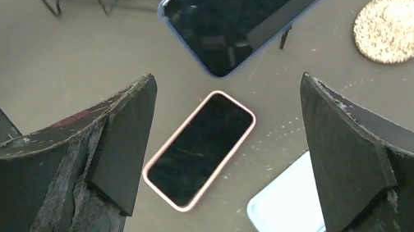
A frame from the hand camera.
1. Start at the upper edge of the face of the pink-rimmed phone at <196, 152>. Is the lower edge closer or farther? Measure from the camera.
Closer.
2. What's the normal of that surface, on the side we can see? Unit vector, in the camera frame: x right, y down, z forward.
x=-0.07, y=-0.39, z=-0.92
